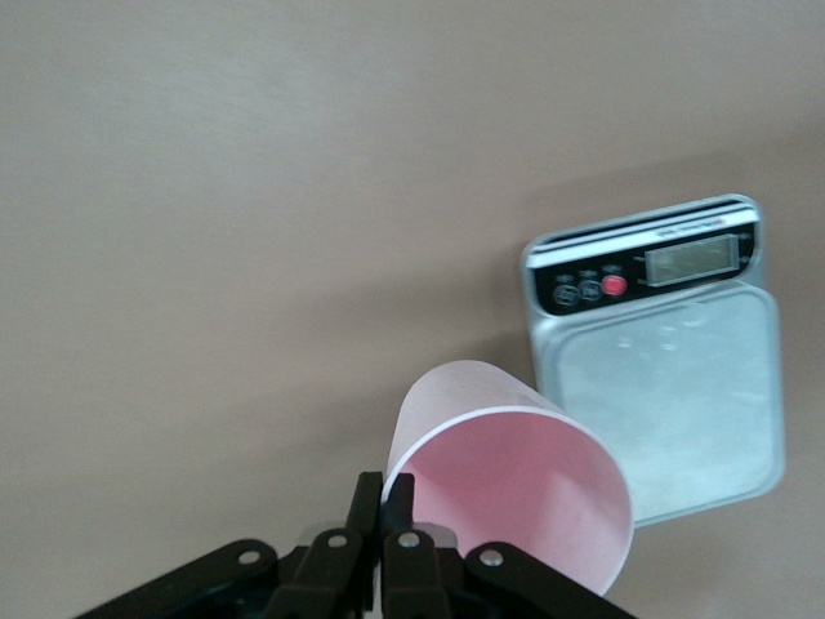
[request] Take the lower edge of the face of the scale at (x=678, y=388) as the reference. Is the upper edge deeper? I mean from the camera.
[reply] Nope
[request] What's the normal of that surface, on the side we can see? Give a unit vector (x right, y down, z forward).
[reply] (0.03, 0.28, -0.96)
